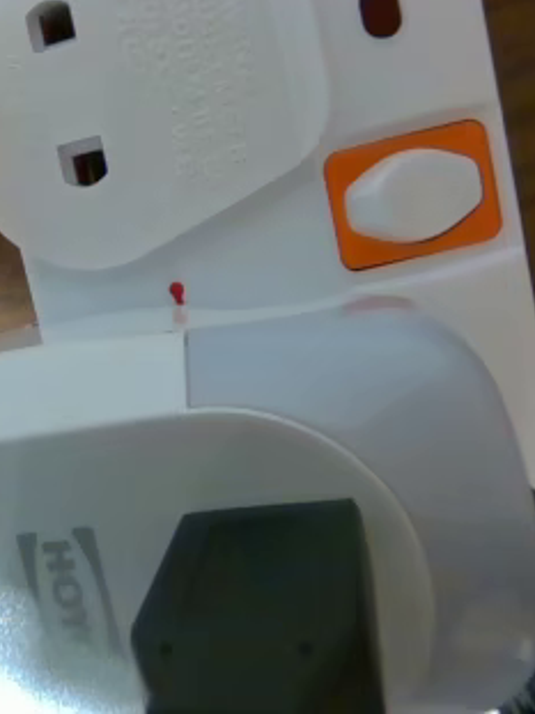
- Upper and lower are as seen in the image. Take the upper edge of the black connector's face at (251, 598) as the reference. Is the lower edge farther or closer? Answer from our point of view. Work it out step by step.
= Normal (right, down, forward): x=-0.17, y=-0.96, z=-0.21
Result: closer
